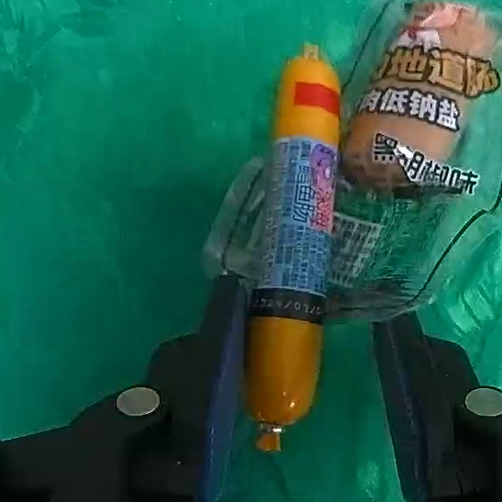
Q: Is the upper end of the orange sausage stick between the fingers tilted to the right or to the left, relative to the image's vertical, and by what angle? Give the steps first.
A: Ends: upper (312, 46); lower (278, 452)
Result: right by 5 degrees
